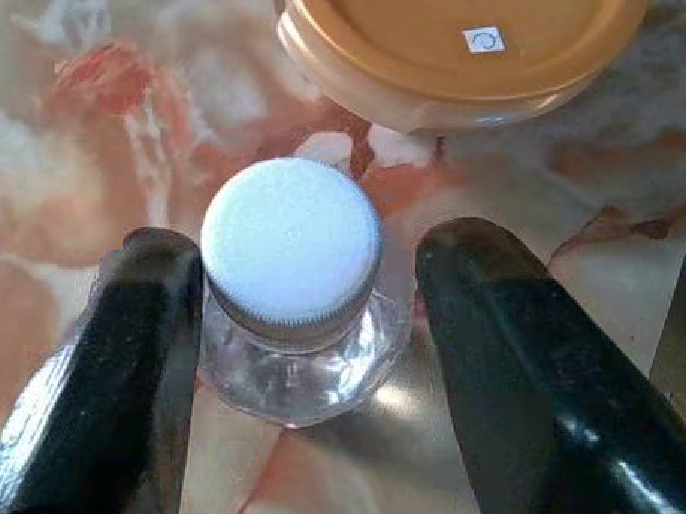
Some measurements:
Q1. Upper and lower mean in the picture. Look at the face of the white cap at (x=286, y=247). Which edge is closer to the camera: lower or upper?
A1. lower

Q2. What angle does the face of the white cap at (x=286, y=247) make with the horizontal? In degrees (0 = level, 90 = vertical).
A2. 5 deg

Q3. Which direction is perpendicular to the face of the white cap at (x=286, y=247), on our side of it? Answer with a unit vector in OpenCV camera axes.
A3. (0.07, -0.36, -0.93)

